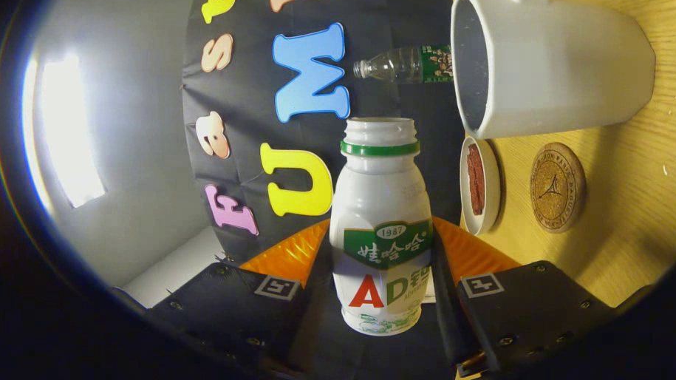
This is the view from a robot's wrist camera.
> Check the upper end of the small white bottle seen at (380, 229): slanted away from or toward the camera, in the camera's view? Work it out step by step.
Ends: upper (382, 117); lower (378, 336)
Axis, lower to upper (right, down, forward): x=0.01, y=-0.98, z=-0.22
Result: toward the camera
